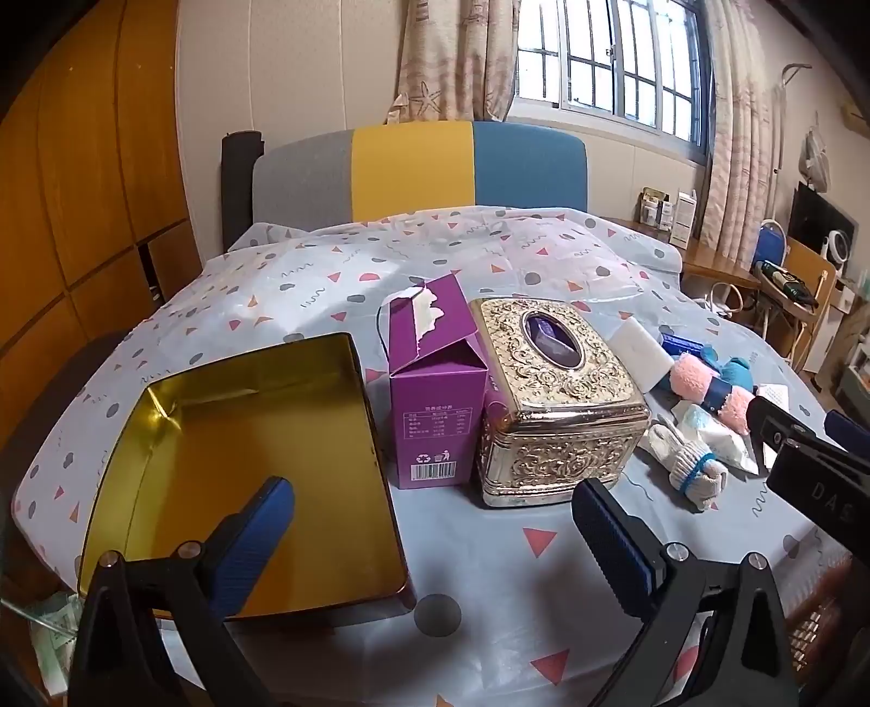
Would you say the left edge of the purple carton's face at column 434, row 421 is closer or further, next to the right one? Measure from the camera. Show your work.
Normal (right, down, forward): [0.15, 0.54, -0.83]
Result: Closer.
